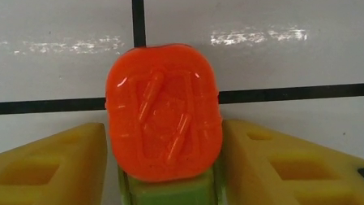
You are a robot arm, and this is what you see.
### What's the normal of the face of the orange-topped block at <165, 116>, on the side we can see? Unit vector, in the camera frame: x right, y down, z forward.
x=0.04, y=0.19, z=-0.98

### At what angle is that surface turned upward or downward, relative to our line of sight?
downward by 13°

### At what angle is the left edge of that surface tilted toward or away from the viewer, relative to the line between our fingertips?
away from the viewer by 2°

